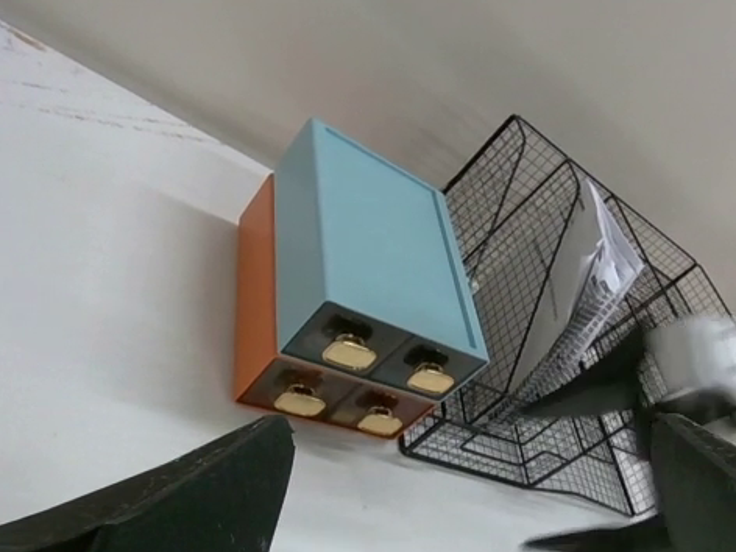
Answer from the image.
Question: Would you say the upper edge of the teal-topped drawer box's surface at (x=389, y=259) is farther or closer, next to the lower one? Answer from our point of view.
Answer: farther

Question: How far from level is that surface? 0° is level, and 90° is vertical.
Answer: 0 deg

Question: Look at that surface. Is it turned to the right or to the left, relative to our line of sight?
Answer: right

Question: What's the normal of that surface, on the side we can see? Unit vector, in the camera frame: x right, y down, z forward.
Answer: x=0.57, y=-0.62, z=-0.54

